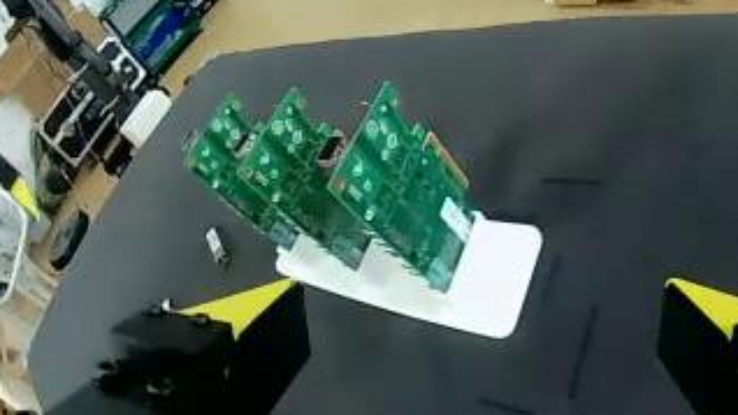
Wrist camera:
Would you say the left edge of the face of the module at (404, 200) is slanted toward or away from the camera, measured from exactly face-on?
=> toward
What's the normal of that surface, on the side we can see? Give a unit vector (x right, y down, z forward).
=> x=0.71, y=0.11, z=-0.70
